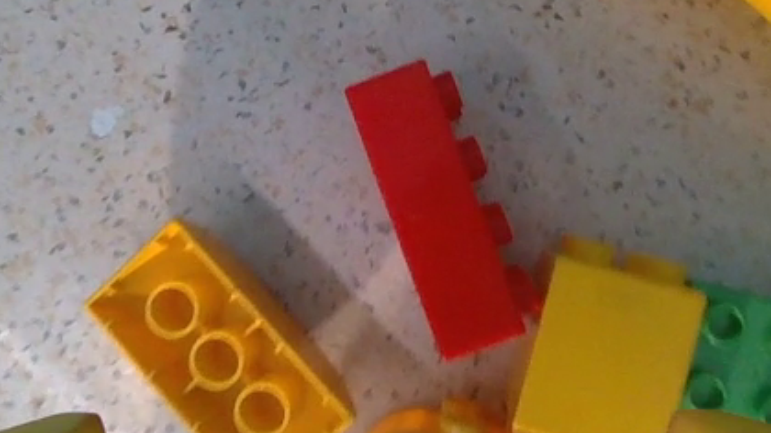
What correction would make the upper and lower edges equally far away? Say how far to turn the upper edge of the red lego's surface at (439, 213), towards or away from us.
turn it towards us by 1 degree
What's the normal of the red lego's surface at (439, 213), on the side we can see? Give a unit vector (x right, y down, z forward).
x=-0.07, y=-0.01, z=-1.00
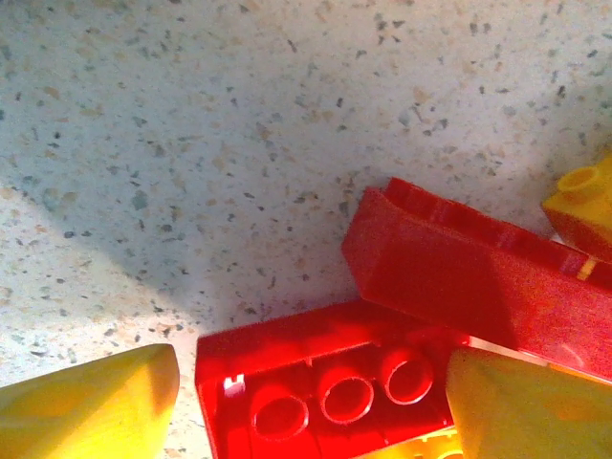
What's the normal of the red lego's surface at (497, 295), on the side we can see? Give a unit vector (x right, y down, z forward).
x=0.04, y=0.25, z=-0.97
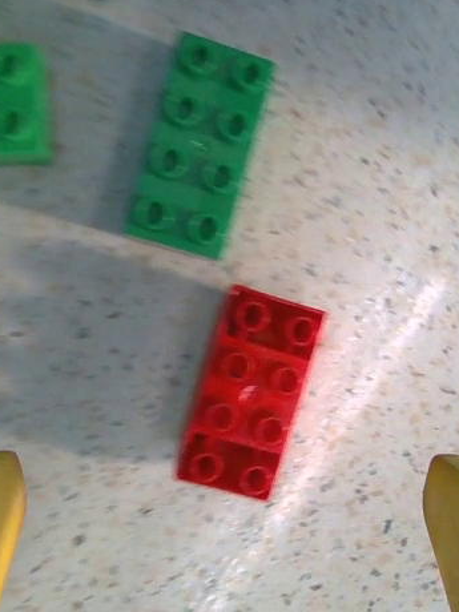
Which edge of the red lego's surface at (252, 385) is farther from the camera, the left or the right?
the right edge
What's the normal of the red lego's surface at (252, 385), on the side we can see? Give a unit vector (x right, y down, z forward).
x=0.13, y=0.05, z=-0.99
